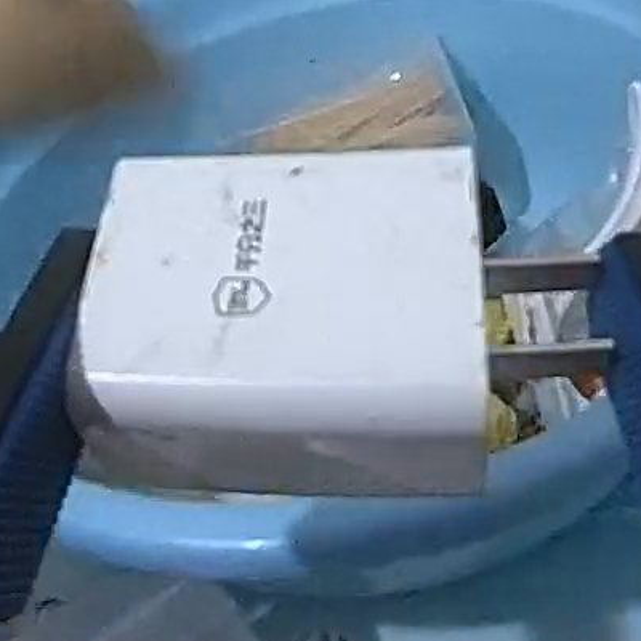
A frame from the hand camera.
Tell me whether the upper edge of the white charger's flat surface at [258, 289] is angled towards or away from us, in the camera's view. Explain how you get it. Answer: Normal (right, down, forward): x=-0.08, y=-0.50, z=-0.87
Result: away from us
